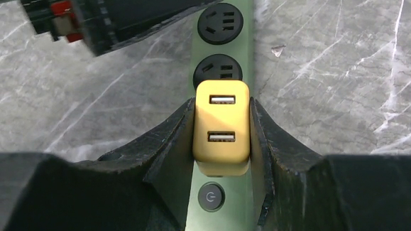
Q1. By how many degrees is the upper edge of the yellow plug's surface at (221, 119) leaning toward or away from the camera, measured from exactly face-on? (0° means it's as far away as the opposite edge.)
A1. 16 deg away from the camera

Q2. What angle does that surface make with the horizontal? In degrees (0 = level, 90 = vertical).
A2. 10 deg

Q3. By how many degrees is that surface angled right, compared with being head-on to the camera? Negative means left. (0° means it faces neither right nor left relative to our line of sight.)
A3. -5

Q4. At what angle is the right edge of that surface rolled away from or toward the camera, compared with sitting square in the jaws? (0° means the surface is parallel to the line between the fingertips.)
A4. 2 deg toward the camera

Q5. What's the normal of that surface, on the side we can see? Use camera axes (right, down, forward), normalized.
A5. (-0.13, -0.29, -0.95)

